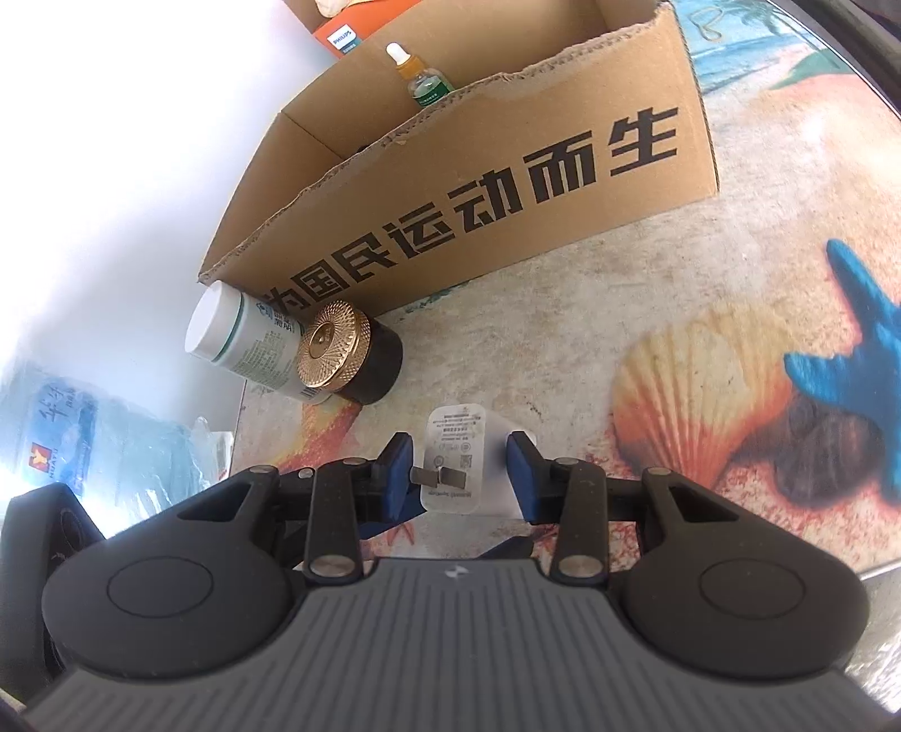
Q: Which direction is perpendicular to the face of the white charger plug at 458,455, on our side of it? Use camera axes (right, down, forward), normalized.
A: (-0.50, -0.34, -0.80)
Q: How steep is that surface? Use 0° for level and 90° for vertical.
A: 5 degrees
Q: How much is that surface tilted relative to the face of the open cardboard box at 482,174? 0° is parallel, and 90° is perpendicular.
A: 89 degrees
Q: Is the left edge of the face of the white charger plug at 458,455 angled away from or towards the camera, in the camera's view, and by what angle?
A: Away by 29 degrees
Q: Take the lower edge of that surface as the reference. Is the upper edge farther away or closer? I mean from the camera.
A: Farther away
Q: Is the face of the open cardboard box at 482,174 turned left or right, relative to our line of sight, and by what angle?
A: Right by 4 degrees
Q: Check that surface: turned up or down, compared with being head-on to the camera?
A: Down
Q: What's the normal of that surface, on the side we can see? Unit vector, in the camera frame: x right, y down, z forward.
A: (0.00, 0.93, -0.37)
